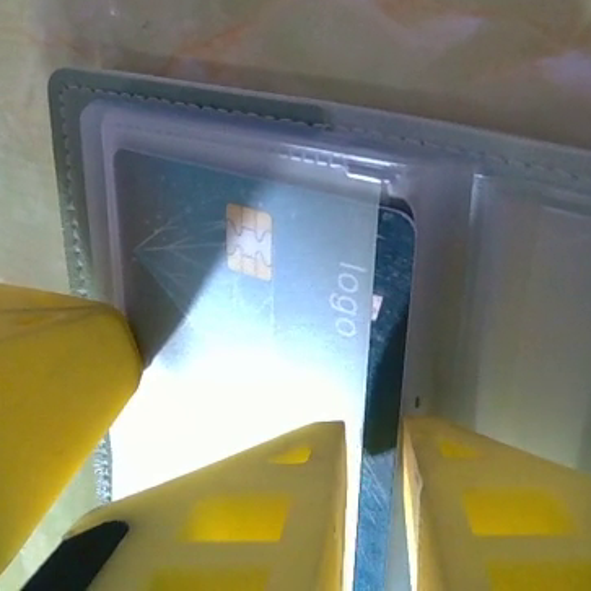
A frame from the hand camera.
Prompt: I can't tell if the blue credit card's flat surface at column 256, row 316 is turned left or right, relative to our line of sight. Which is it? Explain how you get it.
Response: Normal (right, down, forward): x=-0.56, y=0.40, z=-0.72
Result: Left

